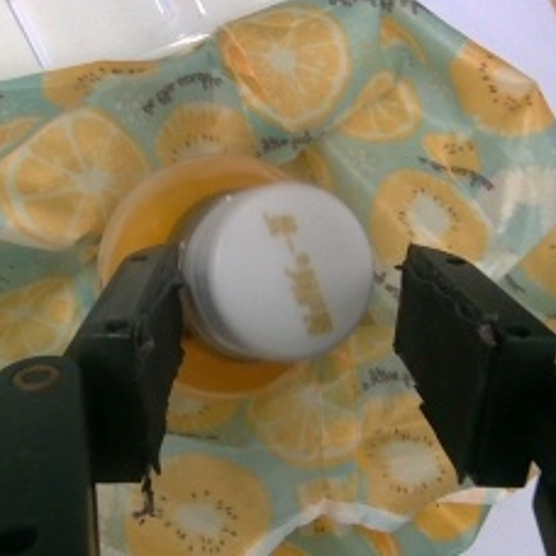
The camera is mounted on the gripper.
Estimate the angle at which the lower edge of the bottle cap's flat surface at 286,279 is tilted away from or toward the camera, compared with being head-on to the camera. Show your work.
Normal (right, down, forward): x=0.25, y=0.00, z=-0.97
Result: 0 degrees
